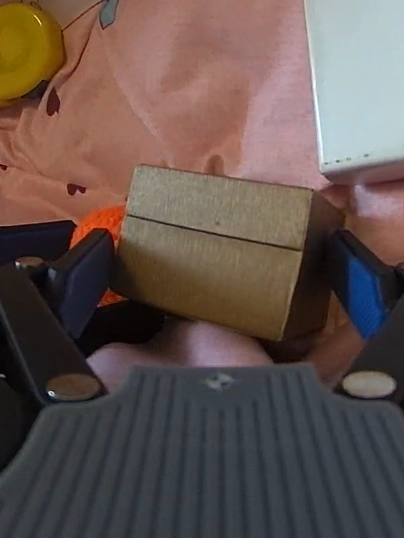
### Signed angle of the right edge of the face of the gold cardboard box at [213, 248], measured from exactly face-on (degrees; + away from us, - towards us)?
-22

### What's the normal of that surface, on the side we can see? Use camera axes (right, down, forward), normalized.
[-0.40, -0.04, -0.92]

